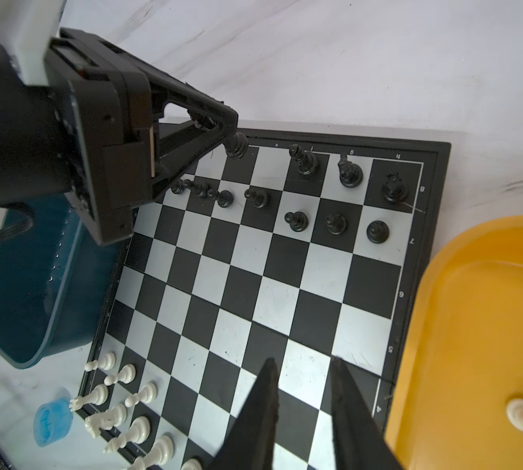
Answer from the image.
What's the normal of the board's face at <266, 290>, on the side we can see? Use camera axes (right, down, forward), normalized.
[-0.52, -0.13, -0.85]
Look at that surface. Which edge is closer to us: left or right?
The right edge.
